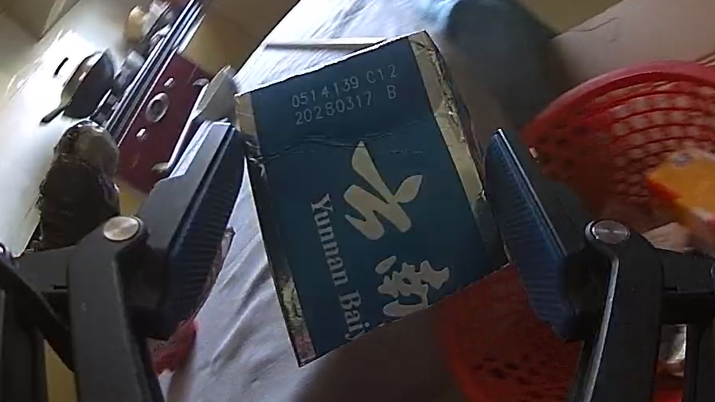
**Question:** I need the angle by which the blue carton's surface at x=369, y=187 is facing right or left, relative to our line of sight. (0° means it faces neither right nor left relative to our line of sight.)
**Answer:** left by 3 deg

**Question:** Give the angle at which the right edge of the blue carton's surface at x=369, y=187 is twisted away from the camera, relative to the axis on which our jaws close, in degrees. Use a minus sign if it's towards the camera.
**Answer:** -5

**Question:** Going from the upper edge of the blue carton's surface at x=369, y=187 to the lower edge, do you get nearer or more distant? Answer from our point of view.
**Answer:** nearer

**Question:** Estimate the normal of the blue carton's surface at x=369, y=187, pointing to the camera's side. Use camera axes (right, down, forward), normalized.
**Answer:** (-0.08, -0.11, -0.99)

